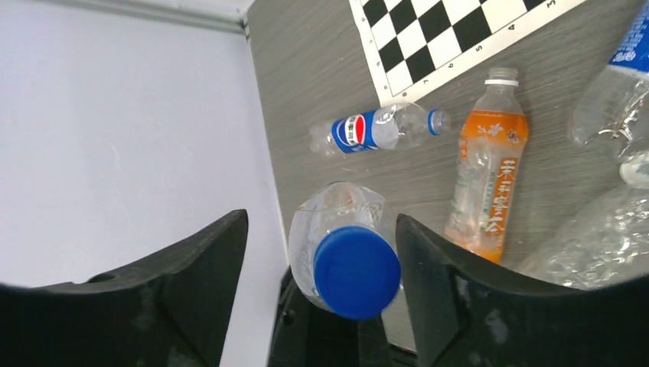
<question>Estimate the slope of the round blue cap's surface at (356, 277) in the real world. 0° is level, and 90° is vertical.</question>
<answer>49°</answer>
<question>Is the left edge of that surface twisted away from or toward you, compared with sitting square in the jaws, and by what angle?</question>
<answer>3° away</answer>
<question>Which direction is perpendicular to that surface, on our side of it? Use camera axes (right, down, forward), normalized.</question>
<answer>x=-0.05, y=0.04, z=-1.00</answer>
